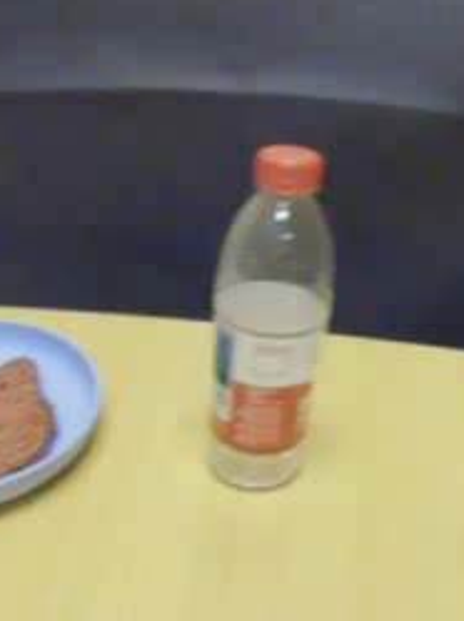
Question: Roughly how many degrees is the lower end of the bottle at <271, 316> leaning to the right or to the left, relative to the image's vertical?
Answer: To the left by 8 degrees

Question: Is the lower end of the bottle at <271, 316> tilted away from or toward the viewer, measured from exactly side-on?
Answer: Away from the viewer

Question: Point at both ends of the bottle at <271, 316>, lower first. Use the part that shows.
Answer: <245, 488> and <294, 145>

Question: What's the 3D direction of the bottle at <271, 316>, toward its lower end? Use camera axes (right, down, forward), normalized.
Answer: [-0.09, 0.92, 0.38]

